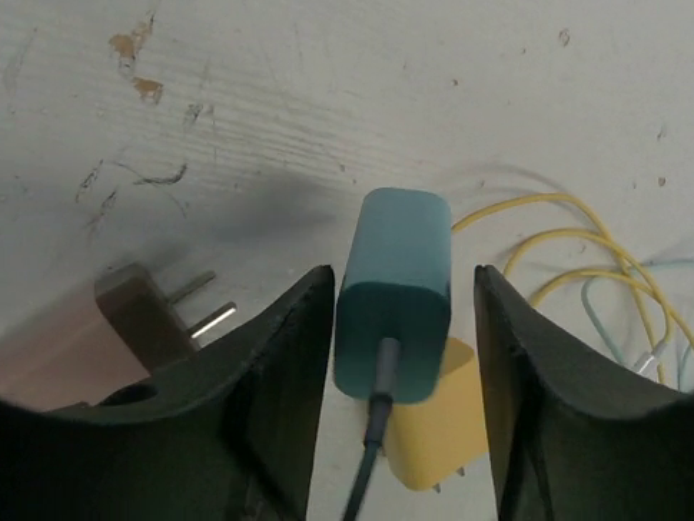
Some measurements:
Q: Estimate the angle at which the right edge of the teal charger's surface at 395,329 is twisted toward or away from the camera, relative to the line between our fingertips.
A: 1 degree away
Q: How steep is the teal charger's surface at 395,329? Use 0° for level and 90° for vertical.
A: 33 degrees
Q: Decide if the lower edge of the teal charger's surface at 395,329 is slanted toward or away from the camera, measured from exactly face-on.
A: away
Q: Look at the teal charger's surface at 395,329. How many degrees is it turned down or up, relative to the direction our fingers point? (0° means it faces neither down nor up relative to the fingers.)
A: 31 degrees up
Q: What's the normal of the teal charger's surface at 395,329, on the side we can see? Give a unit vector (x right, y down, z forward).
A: [-0.12, 0.43, -0.90]
